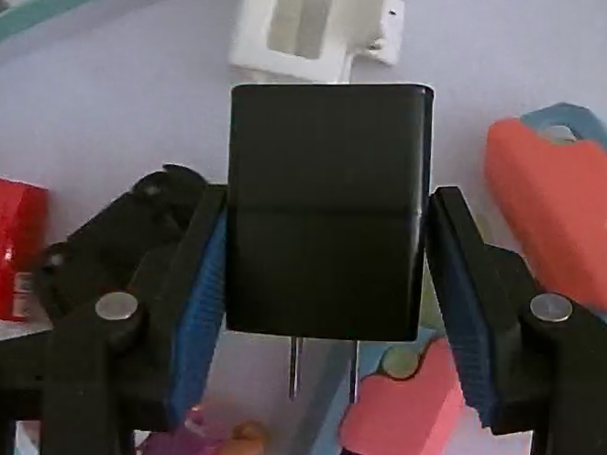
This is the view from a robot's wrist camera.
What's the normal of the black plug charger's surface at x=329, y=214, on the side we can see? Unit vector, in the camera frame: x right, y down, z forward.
(-0.19, 0.04, -0.98)
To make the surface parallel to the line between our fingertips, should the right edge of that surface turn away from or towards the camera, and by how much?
turn it away from the camera by 9 deg
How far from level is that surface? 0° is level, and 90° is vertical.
2 deg
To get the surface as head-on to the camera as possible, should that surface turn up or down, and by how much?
turn it up by 1 deg
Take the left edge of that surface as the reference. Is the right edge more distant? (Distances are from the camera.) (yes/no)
no
